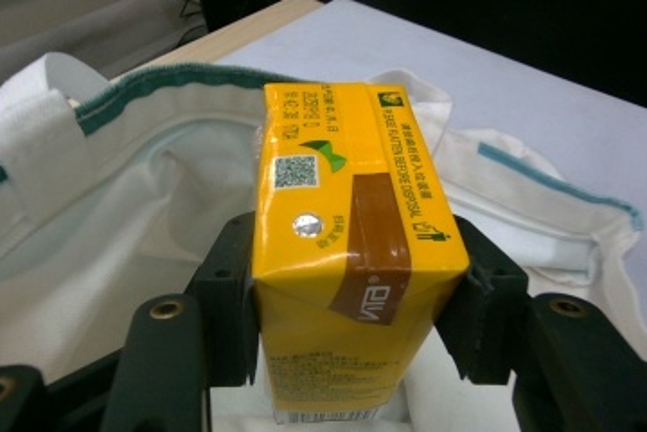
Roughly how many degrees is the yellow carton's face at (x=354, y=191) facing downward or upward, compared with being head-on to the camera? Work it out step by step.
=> Normal (right, down, forward): [0.06, -0.57, -0.82]
Result: Up by 38 degrees
